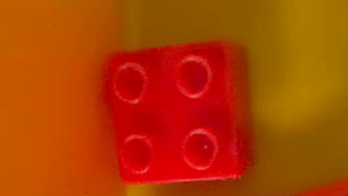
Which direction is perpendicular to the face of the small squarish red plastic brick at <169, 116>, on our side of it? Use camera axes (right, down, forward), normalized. (-0.30, 0.05, -0.95)
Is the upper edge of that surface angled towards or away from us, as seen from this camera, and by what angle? 5 deg towards
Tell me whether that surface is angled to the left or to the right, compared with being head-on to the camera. left
